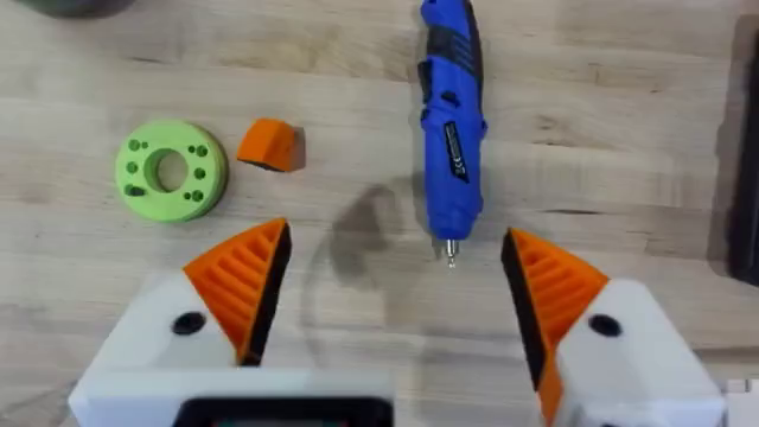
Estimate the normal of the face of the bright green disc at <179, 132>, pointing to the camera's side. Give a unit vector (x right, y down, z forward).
[-0.01, 0.01, -1.00]
